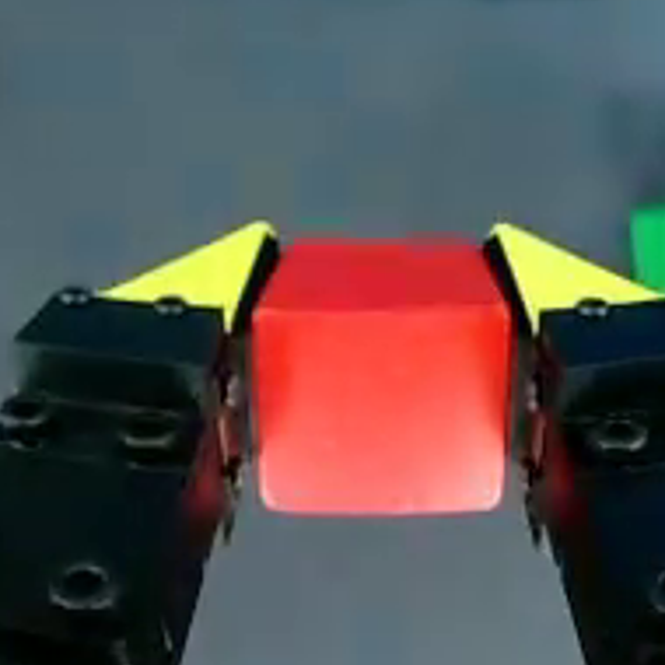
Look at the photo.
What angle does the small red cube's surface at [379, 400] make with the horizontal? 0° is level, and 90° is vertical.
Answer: 11 deg
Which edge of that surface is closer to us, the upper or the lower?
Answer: the upper edge
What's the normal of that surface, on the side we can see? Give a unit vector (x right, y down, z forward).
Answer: (-0.04, 0.39, -0.92)
